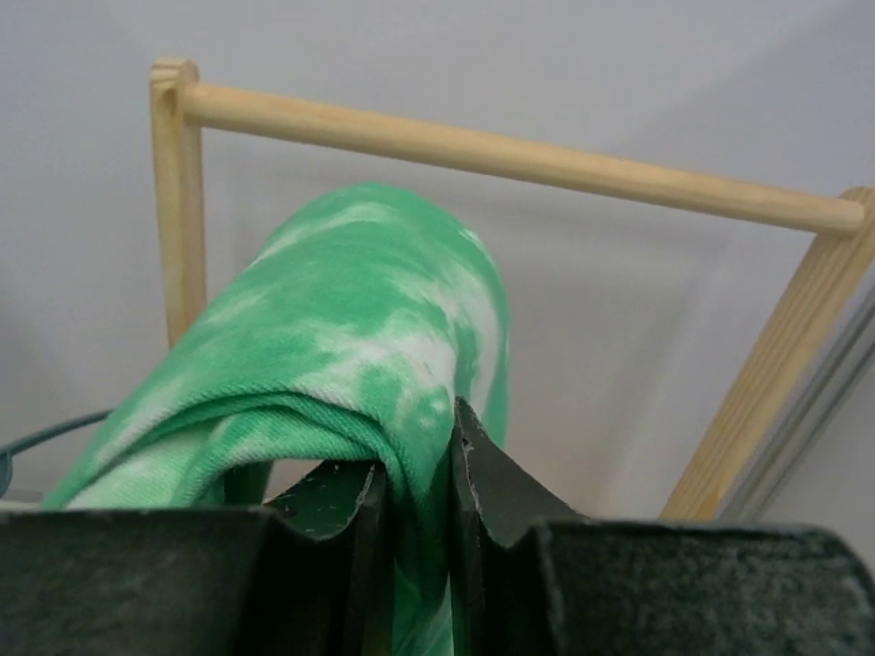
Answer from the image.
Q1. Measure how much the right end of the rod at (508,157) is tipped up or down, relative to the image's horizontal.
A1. 10 deg down

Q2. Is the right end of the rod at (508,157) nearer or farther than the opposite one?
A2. farther

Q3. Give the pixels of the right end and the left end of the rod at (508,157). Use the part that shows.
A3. (862,223) and (181,100)

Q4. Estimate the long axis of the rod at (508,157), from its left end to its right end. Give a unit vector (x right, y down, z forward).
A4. [0.98, 0.13, 0.14]

